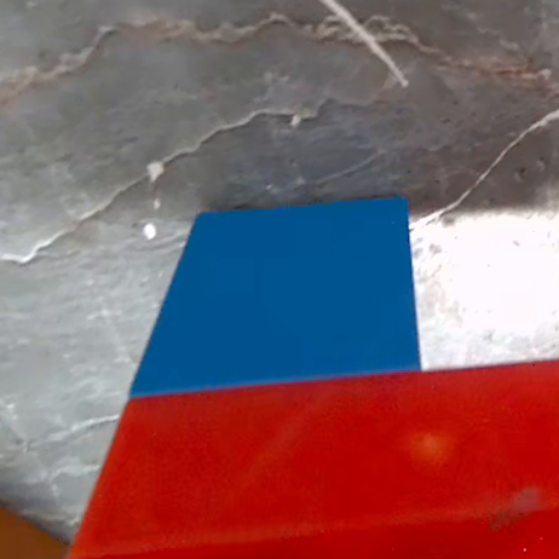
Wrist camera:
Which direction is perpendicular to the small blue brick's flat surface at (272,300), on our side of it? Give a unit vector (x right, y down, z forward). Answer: (-0.11, -0.84, -0.54)
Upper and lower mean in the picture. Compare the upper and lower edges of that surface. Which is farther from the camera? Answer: upper
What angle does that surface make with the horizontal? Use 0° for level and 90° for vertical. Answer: 90 degrees
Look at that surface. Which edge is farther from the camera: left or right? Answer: left
